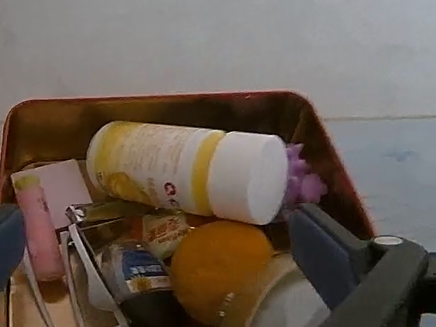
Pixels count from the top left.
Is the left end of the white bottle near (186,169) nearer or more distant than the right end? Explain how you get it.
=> Ends: left (87,153); right (287,184)
Axis, right to left (right, down, forward): (-0.87, -0.12, 0.49)
Result: more distant
